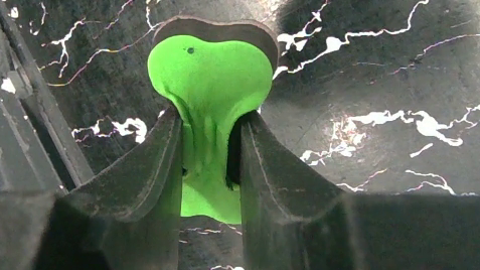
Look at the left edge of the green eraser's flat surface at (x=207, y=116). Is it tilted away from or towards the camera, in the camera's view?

away

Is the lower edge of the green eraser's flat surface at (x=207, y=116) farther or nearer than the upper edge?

farther

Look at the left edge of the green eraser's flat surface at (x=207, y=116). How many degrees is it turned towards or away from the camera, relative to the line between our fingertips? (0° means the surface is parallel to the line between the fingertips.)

away by 8°

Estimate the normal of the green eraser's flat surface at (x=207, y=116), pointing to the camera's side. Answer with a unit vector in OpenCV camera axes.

x=-0.09, y=0.64, z=-0.76

